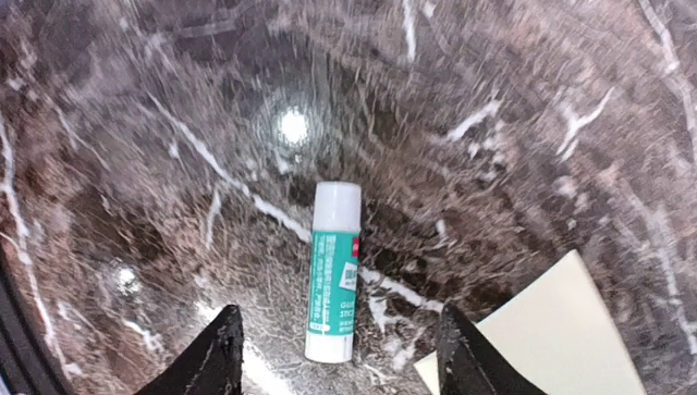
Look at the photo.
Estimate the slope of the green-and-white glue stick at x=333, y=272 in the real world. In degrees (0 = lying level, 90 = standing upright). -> 1 degree
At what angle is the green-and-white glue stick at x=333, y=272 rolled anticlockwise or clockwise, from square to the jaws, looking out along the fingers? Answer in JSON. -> {"direction": "clockwise", "degrees": 6}
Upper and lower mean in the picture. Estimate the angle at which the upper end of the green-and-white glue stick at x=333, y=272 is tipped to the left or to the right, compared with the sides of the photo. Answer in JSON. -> {"direction": "right", "degrees": 5}
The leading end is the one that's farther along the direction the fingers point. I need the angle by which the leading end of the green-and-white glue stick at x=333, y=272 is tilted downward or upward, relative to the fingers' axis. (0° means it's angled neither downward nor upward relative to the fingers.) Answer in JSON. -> {"direction": "up", "degrees": 48}
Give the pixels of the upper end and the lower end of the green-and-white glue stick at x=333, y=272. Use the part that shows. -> x=340, y=182 and x=325, y=362
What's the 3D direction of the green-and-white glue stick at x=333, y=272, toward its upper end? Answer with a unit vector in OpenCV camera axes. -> x=0.07, y=-0.99, z=0.13
